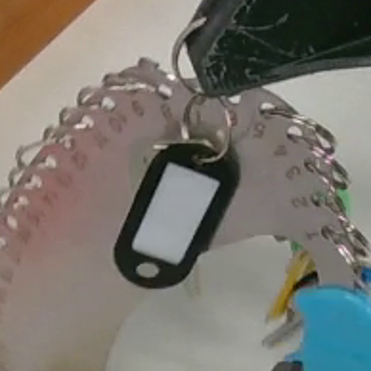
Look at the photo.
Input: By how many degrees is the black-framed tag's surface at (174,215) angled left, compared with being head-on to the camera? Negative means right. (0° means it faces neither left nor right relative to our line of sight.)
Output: 17
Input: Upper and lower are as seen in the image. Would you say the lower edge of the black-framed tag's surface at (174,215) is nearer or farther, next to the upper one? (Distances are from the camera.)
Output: Farther
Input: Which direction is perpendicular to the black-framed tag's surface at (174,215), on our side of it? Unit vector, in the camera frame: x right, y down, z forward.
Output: (-0.27, 0.30, -0.91)
